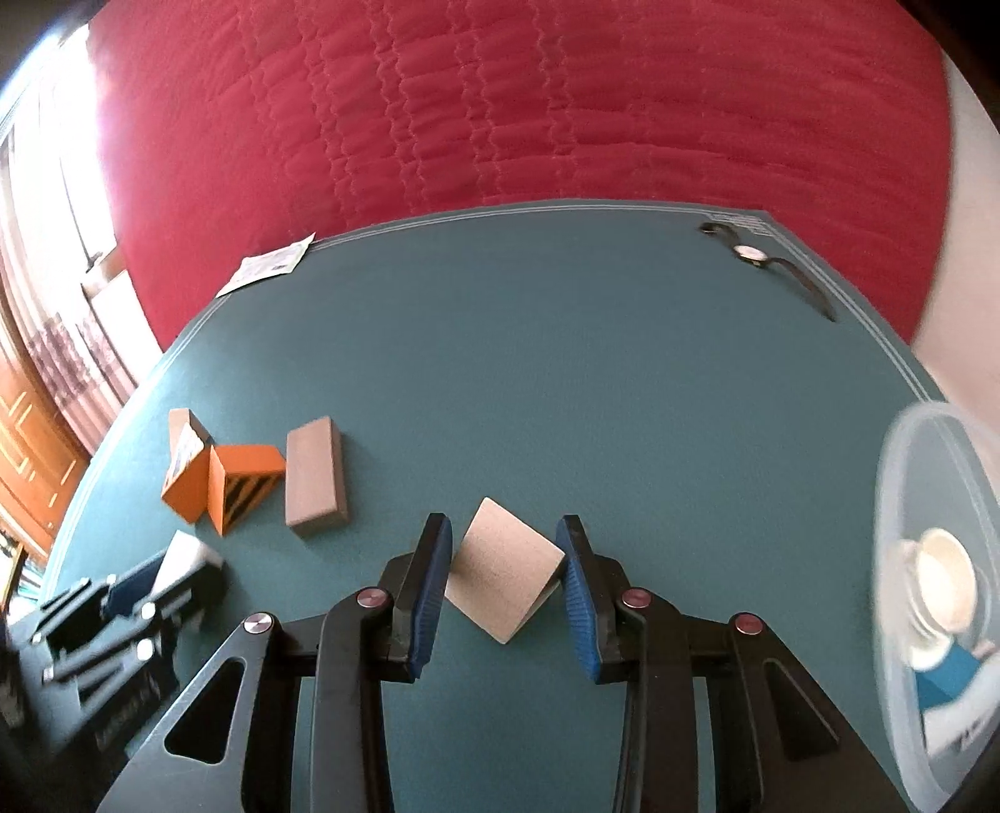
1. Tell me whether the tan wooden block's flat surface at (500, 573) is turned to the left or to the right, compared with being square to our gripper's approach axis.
left
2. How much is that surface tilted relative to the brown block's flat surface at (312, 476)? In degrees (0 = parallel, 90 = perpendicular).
37°
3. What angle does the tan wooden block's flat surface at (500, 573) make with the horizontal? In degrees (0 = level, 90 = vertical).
37°
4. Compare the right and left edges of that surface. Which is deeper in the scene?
left
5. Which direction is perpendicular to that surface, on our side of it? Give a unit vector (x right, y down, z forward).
(-0.54, -0.22, -0.81)
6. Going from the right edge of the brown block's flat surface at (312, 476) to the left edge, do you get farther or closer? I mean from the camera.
farther
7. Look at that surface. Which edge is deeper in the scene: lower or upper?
upper
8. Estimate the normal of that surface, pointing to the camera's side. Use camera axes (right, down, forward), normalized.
(-0.12, -0.68, -0.73)
